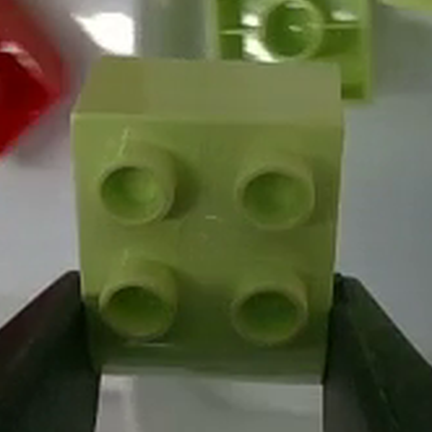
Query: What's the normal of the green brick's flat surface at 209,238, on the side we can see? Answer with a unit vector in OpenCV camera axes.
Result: (-0.09, 0.43, -0.90)
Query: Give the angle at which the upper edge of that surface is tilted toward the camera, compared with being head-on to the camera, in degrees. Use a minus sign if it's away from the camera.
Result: 27
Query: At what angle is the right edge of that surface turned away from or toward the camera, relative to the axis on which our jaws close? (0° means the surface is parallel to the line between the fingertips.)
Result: 3° toward
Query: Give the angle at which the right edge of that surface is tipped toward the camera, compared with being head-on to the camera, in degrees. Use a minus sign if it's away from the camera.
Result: 6
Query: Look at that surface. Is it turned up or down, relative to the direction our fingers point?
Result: Up
